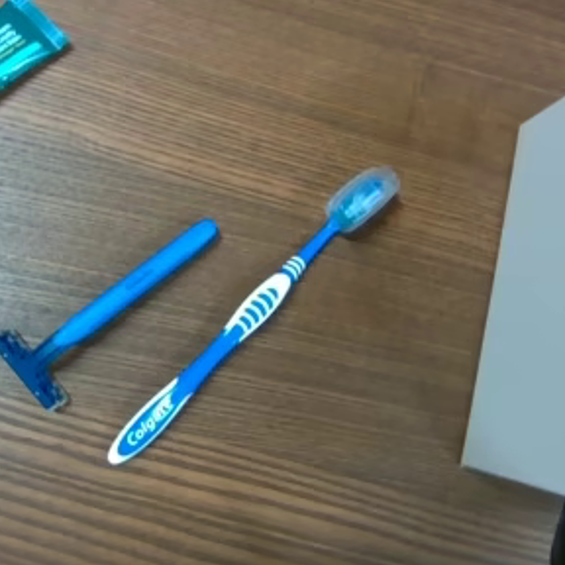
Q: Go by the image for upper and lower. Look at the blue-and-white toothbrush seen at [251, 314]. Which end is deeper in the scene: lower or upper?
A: The upper end.
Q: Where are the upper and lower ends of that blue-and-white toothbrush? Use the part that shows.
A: [388, 167] and [112, 463]
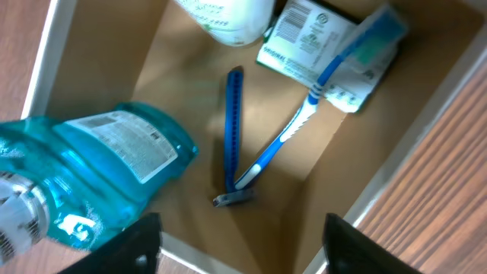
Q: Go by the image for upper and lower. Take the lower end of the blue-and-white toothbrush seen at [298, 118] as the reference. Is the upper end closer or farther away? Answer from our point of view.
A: Closer.
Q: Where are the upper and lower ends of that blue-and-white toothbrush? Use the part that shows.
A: [389, 5] and [221, 212]
